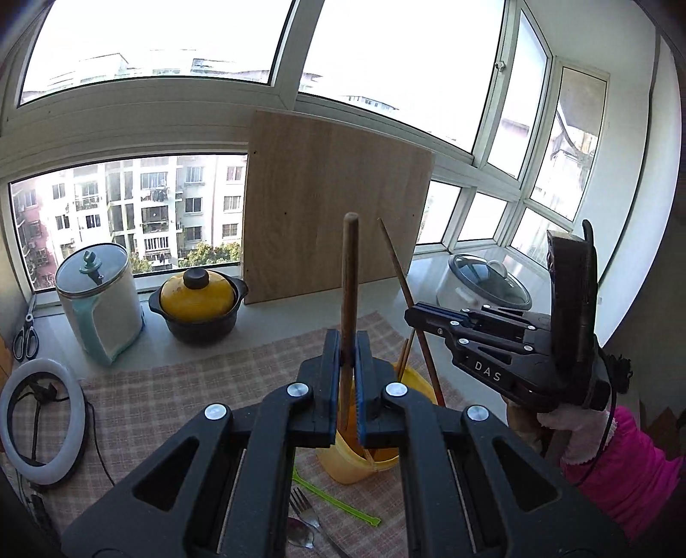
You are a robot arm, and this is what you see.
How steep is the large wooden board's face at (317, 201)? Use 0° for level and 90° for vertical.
83°
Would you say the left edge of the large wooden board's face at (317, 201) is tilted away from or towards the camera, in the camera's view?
towards
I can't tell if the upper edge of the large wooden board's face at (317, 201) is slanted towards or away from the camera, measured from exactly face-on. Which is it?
towards
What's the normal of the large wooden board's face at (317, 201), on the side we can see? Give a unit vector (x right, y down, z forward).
(0.57, 0.44, -0.69)
